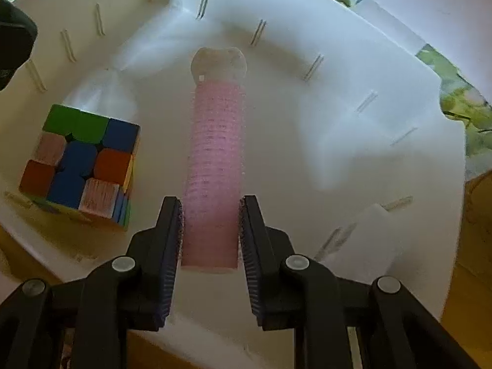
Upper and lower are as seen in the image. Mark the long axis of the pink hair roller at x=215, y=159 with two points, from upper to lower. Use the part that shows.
x=221, y=47 and x=208, y=271
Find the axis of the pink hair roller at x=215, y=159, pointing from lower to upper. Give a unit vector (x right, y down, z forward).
(0.01, -0.94, 0.34)
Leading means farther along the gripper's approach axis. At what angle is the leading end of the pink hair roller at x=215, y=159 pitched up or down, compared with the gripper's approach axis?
45° up
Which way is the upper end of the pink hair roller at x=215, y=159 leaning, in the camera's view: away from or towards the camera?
away
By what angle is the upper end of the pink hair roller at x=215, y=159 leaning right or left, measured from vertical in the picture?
3° right
